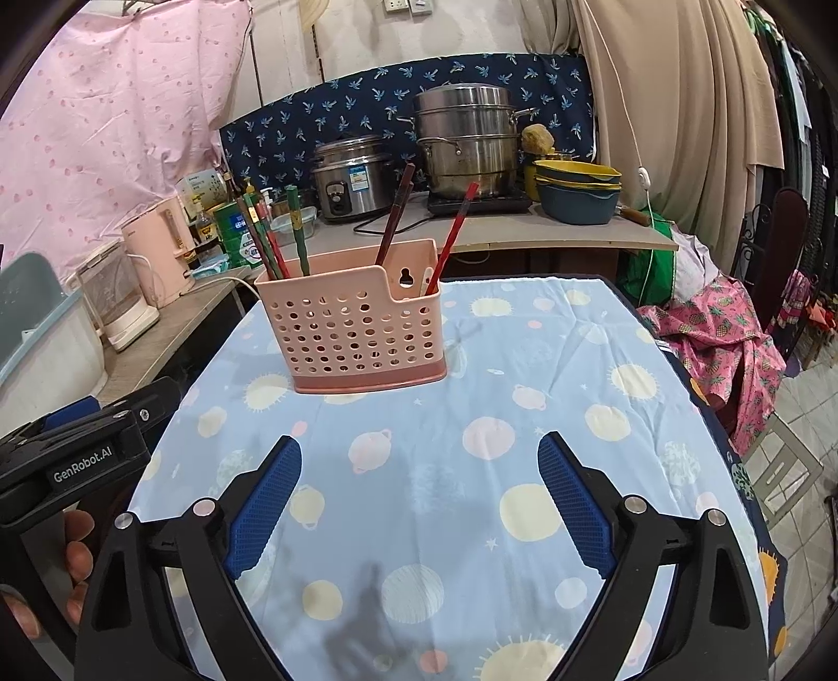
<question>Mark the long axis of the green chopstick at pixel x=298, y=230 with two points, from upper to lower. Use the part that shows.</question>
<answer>x=290, y=184 and x=306, y=276</answer>
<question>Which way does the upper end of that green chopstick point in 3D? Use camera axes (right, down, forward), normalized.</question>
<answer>(0.10, -0.58, -0.81)</answer>
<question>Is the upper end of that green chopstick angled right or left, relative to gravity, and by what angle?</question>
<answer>5 degrees right</answer>
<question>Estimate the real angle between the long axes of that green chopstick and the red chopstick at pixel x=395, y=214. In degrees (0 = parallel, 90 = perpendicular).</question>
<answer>21 degrees</answer>
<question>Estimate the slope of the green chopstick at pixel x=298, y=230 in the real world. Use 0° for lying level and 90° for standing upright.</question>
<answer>68 degrees</answer>
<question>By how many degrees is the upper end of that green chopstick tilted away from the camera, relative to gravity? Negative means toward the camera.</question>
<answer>-21</answer>
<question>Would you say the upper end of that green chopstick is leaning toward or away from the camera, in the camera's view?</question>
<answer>Toward</answer>
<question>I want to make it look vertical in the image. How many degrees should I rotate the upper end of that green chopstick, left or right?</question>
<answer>Turn it 10 degrees right</answer>
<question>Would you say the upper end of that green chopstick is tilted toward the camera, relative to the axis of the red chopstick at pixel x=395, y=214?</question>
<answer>Yes</answer>
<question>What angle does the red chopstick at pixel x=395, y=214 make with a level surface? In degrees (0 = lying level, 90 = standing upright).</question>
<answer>64 degrees</answer>
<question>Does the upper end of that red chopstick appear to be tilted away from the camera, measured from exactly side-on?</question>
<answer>No</answer>
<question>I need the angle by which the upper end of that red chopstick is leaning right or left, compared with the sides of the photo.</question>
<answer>19 degrees right</answer>
